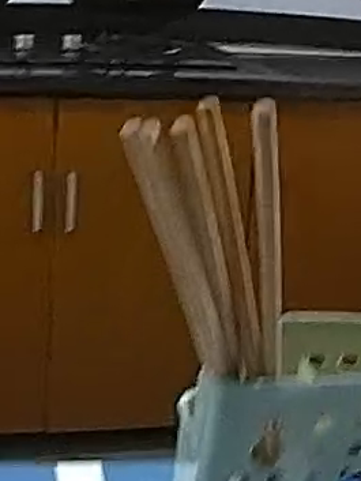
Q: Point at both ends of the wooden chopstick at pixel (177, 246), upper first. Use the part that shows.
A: (132, 118) and (219, 376)
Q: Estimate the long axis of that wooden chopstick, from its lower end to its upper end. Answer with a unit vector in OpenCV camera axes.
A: (-0.26, -0.76, -0.59)
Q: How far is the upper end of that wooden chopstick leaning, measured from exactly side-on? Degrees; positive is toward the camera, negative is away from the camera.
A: 38
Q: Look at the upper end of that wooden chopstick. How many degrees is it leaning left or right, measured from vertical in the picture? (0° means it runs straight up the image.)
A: 19° left.
